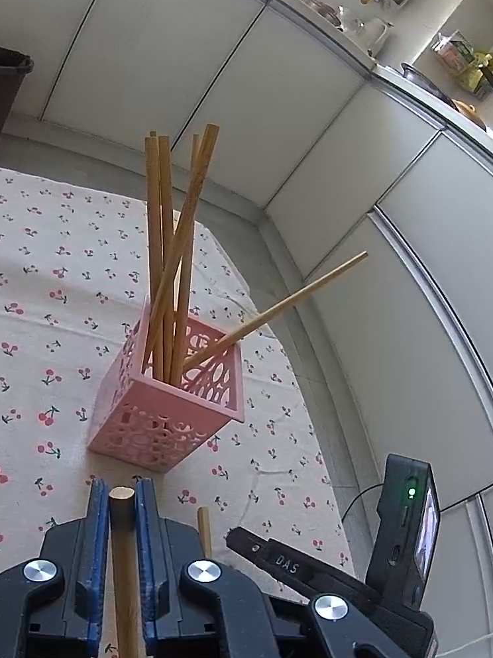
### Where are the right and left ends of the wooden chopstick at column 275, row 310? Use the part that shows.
column 367, row 253 and column 182, row 368

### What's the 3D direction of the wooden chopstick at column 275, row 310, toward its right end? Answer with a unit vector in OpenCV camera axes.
(0.85, -0.53, 0.01)

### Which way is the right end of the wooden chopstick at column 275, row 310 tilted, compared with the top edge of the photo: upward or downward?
up

